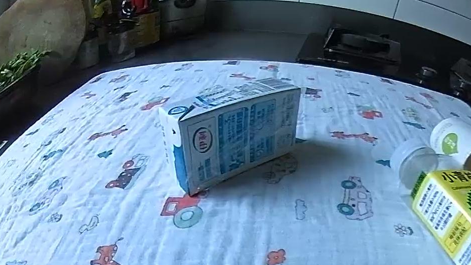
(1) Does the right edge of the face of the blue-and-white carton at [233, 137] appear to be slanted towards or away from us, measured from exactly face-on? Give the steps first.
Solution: Normal (right, down, forward): [0.54, 0.36, -0.76]
Result: away
